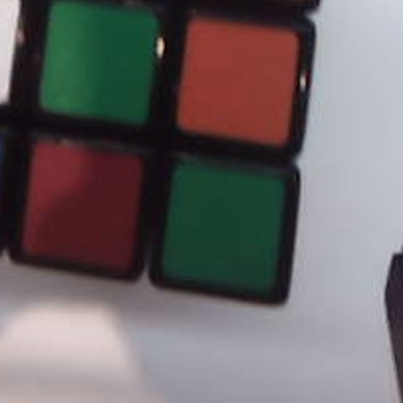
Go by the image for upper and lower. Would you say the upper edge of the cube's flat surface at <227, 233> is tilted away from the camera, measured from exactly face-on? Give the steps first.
Normal (right, down, forward): (-0.02, 0.29, -0.96)
Result: no
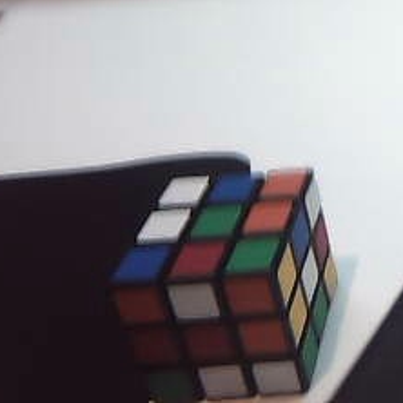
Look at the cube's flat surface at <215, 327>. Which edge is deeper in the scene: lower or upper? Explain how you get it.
Normal (right, down, forward): (-0.29, 0.60, -0.75)
Result: lower
